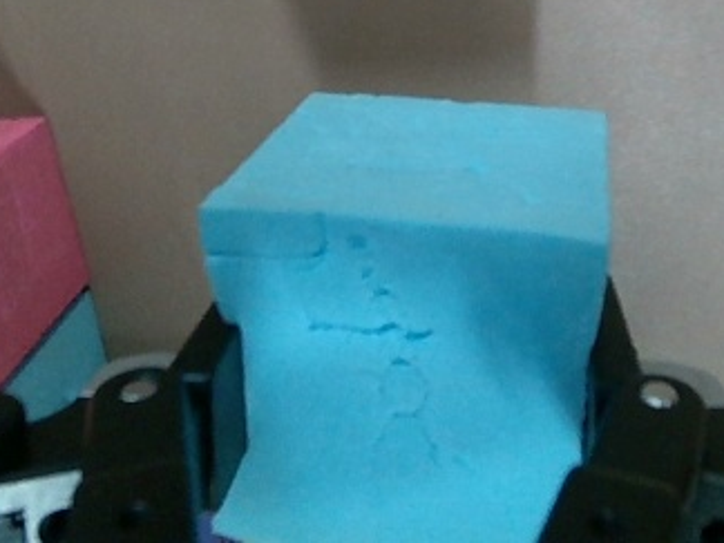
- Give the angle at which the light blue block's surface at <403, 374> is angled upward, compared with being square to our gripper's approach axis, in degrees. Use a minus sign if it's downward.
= -5
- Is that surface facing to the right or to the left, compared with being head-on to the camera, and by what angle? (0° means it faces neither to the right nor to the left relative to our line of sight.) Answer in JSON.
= {"direction": "left", "degrees": 12}
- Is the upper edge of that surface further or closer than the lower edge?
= Closer.
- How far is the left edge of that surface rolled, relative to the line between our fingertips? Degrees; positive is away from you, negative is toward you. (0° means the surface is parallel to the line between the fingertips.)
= 6
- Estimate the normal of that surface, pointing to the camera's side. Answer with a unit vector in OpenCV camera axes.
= x=-0.22, y=0.44, z=-0.87
